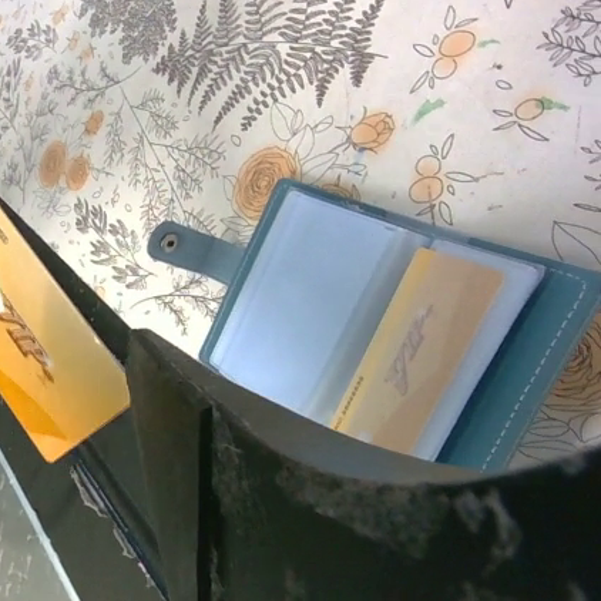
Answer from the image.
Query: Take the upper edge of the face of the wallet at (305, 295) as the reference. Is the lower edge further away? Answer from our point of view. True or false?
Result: False
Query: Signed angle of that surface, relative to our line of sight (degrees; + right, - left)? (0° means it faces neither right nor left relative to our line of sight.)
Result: -35
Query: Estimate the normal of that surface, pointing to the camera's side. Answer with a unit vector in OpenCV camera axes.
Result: x=-0.57, y=-0.15, z=-0.80
